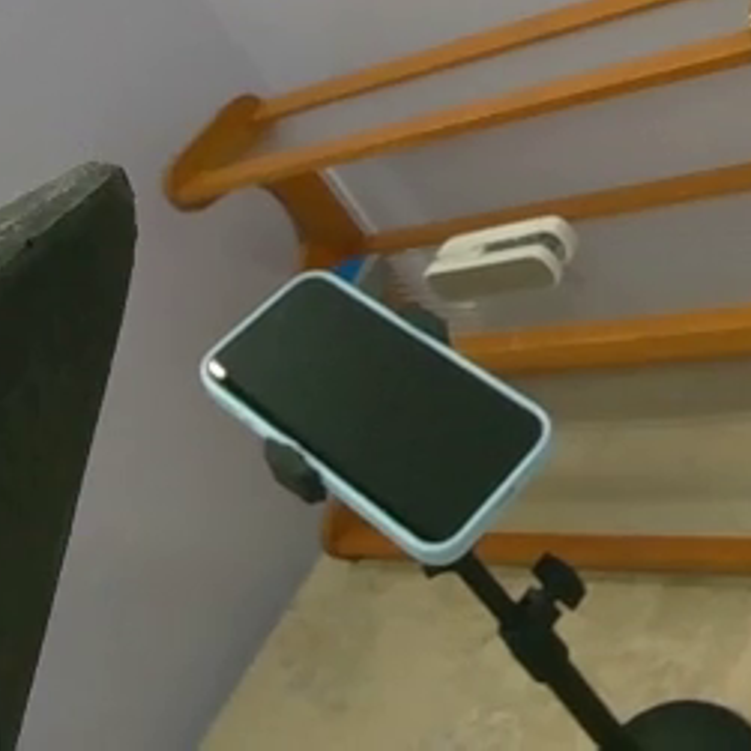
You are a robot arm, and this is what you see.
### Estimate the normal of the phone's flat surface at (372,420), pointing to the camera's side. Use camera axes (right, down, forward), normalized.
[-0.19, -0.59, -0.79]

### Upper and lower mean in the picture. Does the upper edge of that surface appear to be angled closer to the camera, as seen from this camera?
no

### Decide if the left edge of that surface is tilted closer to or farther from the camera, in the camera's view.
farther from the camera

